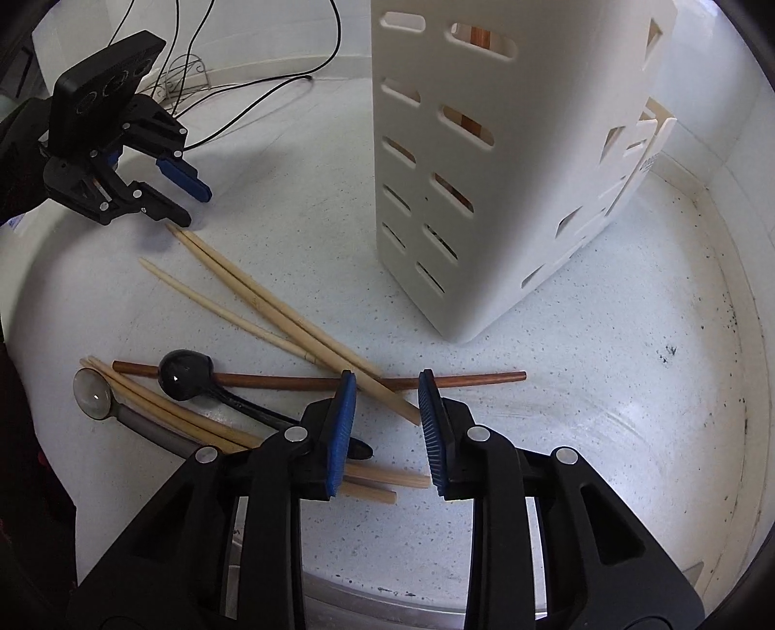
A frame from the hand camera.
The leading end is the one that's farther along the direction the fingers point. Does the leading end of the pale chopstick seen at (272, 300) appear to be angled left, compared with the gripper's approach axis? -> yes
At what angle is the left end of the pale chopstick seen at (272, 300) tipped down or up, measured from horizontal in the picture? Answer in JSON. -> {"direction": "up", "degrees": 37}
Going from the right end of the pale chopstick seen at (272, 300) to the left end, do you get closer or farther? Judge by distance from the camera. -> farther
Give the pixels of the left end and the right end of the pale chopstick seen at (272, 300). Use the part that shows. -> (171, 218) and (380, 376)
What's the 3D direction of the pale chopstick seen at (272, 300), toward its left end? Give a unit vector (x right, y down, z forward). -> x=-0.83, y=-0.50, z=0.24
